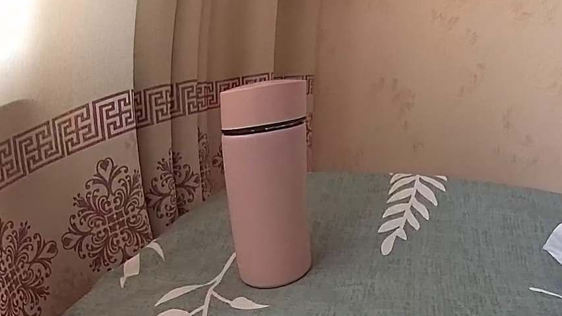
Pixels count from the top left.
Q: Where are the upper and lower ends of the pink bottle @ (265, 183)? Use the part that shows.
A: (261, 82) and (279, 286)
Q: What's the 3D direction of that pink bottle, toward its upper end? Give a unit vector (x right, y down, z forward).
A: x=-0.10, y=-0.97, z=-0.22
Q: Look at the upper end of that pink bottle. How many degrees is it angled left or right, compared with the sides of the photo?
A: 5 degrees left.
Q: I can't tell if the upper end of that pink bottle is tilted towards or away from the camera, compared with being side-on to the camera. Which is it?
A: Towards.
